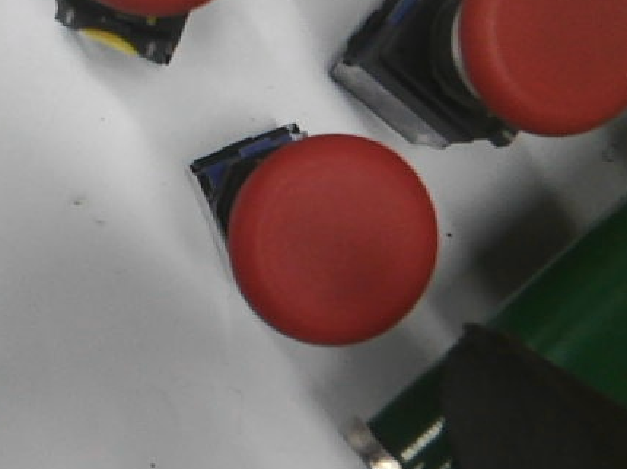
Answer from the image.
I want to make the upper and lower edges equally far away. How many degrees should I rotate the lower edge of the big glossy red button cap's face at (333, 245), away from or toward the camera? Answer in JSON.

{"turn": "toward", "degrees": 7}

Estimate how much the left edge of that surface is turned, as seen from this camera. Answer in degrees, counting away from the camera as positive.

-16

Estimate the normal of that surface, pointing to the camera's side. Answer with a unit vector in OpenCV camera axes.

(0.25, 0.11, -0.96)

